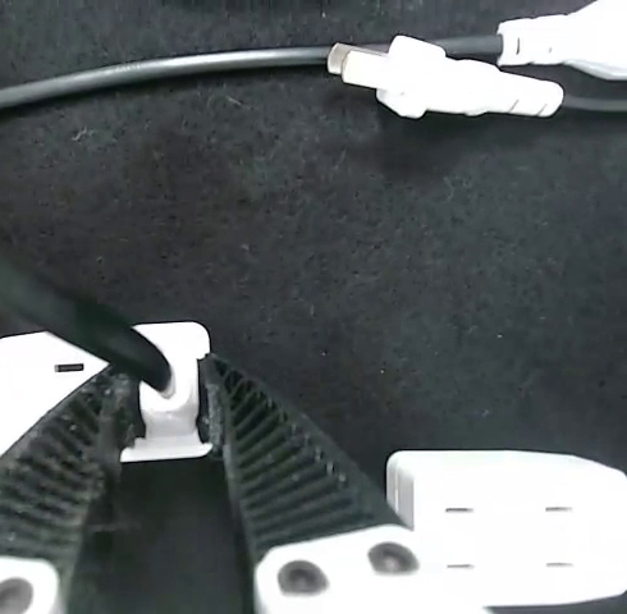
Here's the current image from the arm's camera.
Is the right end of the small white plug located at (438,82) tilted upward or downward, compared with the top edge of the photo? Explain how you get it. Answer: Ends: right (559,106); left (328,60)
Result: Downward.
